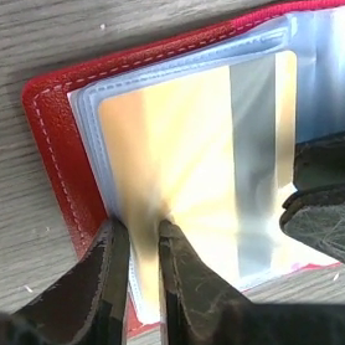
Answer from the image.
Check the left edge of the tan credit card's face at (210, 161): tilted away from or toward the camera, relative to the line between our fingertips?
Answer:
toward the camera
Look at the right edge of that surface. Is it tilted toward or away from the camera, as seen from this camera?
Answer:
away from the camera
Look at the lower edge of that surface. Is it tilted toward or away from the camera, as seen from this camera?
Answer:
away from the camera
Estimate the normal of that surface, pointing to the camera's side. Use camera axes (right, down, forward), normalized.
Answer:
x=0.26, y=0.46, z=-0.85
